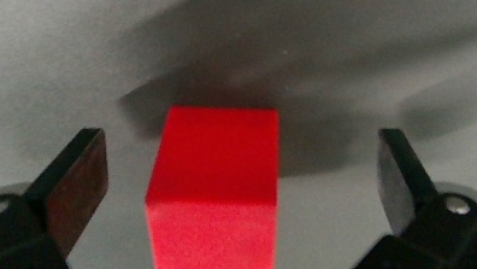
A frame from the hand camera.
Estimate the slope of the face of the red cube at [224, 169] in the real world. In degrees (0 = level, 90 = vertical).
89 deg
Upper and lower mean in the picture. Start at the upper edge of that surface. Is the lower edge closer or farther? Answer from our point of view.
Closer
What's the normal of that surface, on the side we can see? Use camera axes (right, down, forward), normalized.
(0.00, -0.67, -0.74)
